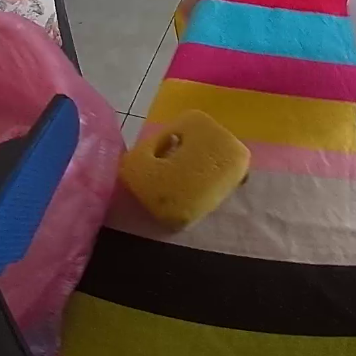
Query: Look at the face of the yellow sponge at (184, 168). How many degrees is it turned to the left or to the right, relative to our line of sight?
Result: 3 deg to the left
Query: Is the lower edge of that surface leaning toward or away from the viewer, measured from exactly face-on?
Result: Toward the viewer
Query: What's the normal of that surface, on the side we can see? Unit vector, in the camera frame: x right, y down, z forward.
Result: (-0.06, -0.43, -0.90)
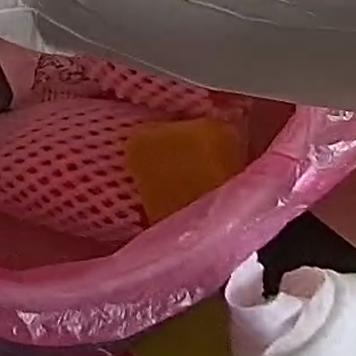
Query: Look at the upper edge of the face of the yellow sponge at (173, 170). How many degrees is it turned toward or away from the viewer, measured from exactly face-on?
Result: 22 deg toward the viewer
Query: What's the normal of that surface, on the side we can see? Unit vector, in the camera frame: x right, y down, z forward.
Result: (-0.51, 0.33, -0.80)
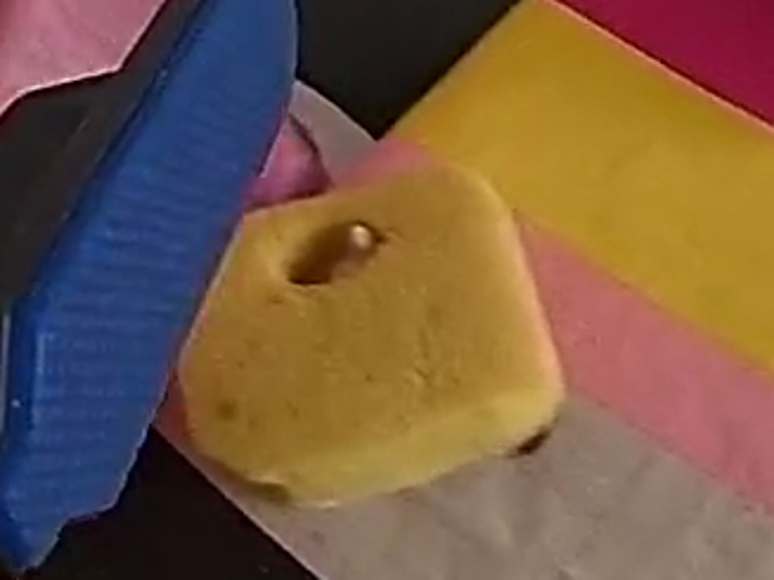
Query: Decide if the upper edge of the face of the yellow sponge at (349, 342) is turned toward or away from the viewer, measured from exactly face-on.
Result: Away from the viewer
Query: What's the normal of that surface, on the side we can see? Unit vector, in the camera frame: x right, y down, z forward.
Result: (-0.30, -0.33, -0.90)
